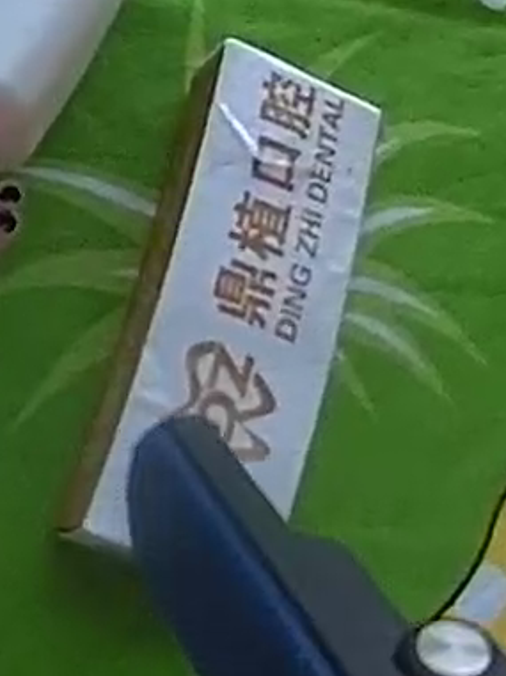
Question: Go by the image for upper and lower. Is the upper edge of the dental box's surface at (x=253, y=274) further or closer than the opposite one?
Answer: Further

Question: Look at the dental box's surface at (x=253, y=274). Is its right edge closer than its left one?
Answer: Nope

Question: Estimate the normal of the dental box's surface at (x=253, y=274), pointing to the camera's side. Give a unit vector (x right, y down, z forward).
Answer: [0.39, -0.18, -0.90]

